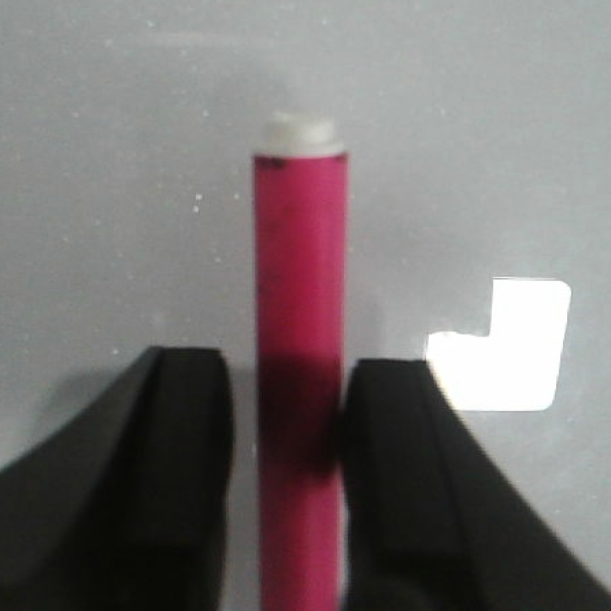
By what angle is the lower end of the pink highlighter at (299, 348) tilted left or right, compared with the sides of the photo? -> 1° left
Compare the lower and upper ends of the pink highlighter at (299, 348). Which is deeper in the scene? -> The lower end
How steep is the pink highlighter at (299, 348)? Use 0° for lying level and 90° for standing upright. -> 2°
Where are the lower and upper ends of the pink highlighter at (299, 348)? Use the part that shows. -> (294, 610) and (303, 114)
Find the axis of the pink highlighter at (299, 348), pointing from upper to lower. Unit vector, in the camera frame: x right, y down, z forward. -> x=-0.02, y=0.94, z=0.35
